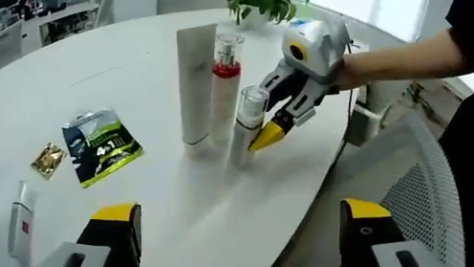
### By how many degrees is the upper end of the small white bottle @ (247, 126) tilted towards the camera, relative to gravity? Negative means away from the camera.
-4

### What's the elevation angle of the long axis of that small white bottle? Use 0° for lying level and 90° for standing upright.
85 degrees

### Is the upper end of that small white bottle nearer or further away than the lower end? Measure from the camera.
nearer

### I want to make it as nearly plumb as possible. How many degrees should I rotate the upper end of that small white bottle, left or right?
turn it 3 degrees left

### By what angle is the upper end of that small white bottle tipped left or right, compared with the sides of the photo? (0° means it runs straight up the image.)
16 degrees right

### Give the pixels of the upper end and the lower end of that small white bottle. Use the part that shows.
(259, 87) and (235, 166)

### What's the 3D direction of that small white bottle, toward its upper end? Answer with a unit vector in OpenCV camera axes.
x=0.20, y=-0.76, z=-0.62

